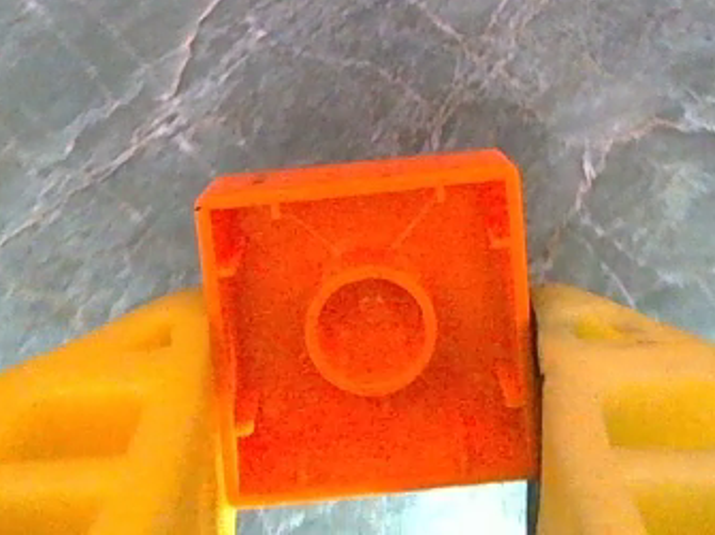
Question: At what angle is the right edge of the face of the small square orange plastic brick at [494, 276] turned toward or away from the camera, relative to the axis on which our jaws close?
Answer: toward the camera by 2°

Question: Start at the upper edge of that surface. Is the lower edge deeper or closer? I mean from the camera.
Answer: deeper

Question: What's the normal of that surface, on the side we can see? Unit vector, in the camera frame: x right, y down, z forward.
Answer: x=-0.08, y=0.23, z=-0.97

